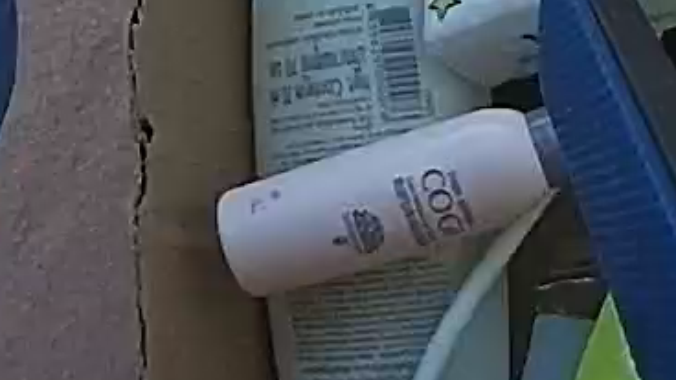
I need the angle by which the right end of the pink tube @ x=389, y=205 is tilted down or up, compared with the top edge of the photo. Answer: Up by 18°.
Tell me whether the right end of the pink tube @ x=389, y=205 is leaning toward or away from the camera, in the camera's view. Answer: Toward the camera.
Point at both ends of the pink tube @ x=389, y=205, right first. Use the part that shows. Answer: x=554, y=148 and x=222, y=253
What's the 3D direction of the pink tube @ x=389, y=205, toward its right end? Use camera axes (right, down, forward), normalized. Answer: x=0.94, y=-0.30, z=-0.18
